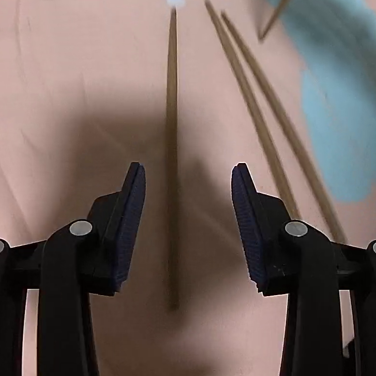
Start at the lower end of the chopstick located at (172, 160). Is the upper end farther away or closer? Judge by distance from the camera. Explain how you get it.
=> Ends: upper (173, 7); lower (173, 310)
Axis, lower to upper (right, down, forward): (-0.03, -0.94, 0.33)
Result: farther away
